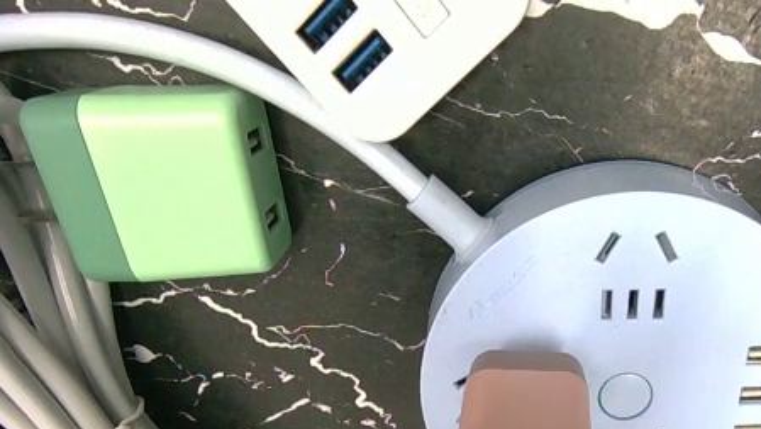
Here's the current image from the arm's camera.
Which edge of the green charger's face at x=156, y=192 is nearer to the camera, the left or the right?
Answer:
The right edge
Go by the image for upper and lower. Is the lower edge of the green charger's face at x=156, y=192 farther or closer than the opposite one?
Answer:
Farther
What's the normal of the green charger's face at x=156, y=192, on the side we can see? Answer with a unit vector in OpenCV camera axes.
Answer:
(-0.13, 0.26, -0.96)
